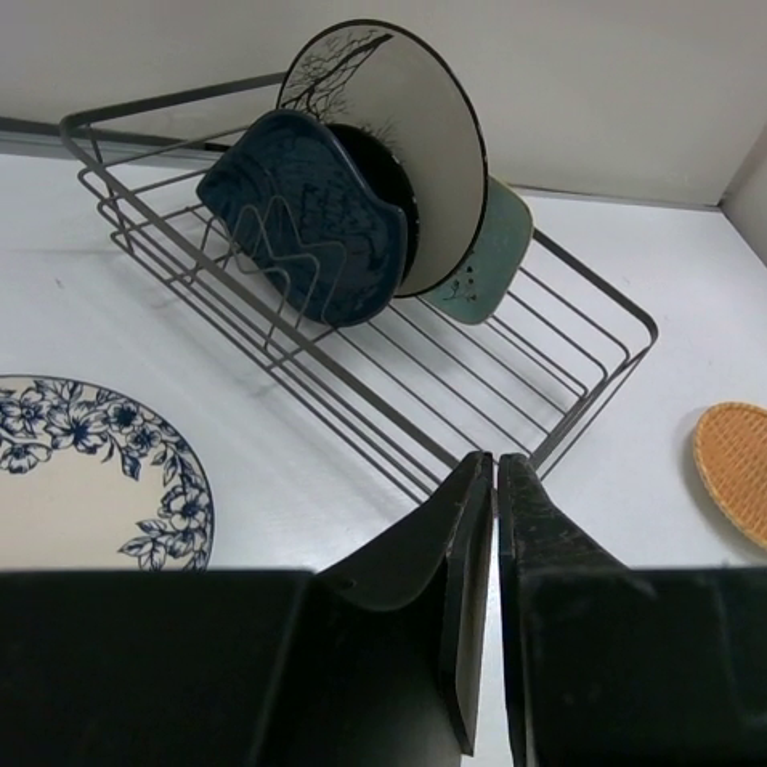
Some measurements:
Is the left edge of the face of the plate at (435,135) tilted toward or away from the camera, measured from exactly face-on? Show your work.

Normal (right, down, forward): [-0.67, 0.36, -0.65]
Result: Away.

